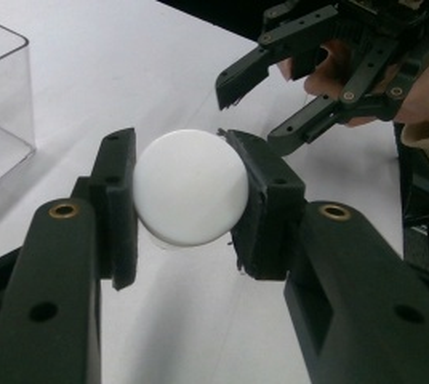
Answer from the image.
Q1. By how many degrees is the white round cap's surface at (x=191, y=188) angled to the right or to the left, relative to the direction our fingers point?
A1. 0°.

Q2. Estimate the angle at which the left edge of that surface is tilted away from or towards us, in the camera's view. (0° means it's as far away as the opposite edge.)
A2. 6° towards us.

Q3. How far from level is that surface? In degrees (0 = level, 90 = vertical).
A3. 31°.

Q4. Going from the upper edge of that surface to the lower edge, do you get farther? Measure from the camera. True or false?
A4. False.

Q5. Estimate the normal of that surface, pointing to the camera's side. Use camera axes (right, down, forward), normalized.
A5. [0.16, -0.19, -0.97]

